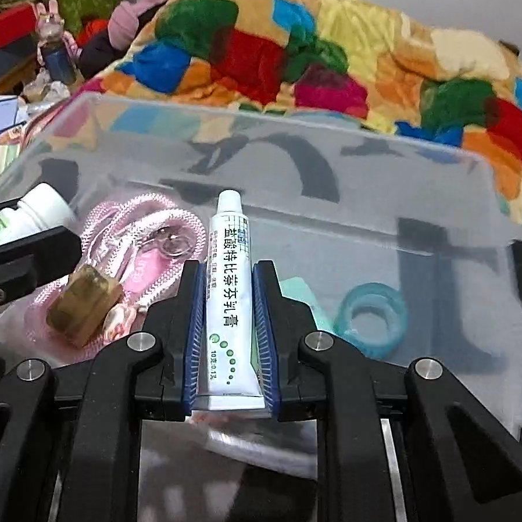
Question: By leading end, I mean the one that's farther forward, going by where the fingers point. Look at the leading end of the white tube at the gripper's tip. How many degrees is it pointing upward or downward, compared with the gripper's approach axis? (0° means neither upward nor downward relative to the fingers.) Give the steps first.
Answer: Ends: upper (229, 190); lower (225, 410)
Axis, lower to upper (right, down, forward): (-0.04, -0.83, 0.56)
Fingers: (-0.10, -0.45, 0.89)
Result: 29 deg up

